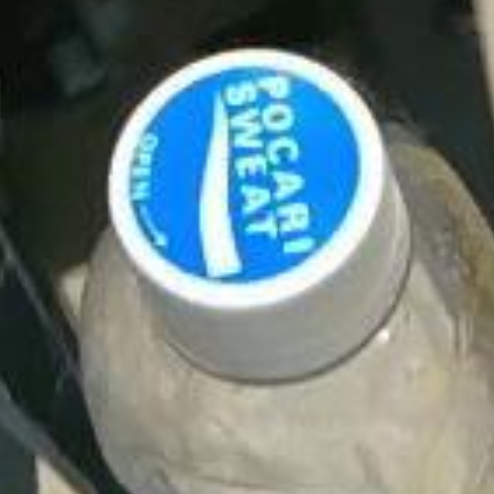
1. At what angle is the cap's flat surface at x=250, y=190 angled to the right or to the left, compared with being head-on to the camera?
To the left by 11°
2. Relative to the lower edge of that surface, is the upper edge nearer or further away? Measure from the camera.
Further away
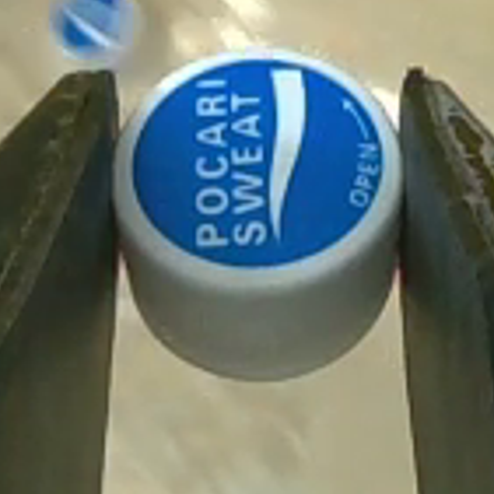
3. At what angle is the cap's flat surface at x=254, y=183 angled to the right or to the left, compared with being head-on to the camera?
To the left by 3°
